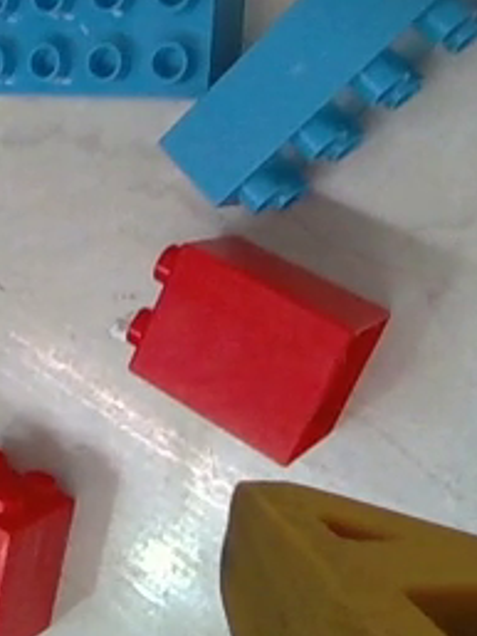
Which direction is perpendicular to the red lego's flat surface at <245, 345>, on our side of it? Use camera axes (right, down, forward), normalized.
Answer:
[-0.34, 0.11, -0.93]
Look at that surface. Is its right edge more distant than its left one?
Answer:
no
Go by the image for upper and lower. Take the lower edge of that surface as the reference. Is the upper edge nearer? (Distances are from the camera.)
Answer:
yes
